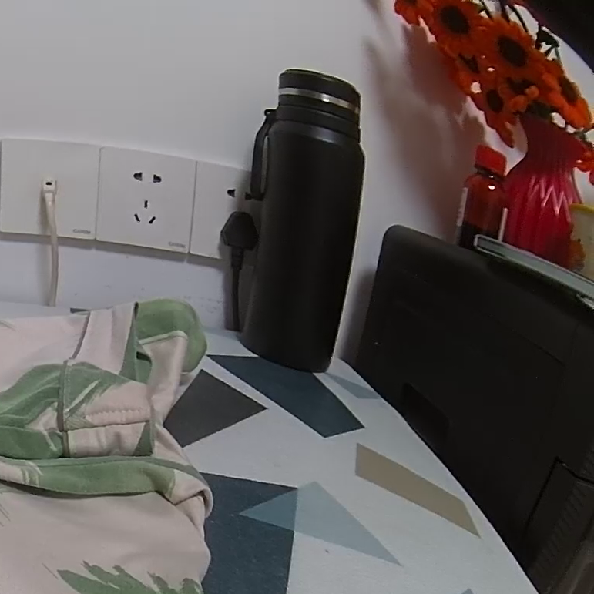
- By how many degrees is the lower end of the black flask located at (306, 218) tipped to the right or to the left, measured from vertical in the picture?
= to the left by 3 degrees
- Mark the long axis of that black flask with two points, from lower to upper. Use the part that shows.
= (289, 366) and (306, 70)
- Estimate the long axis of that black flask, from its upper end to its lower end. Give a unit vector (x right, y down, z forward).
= x=-0.17, y=0.98, z=0.13
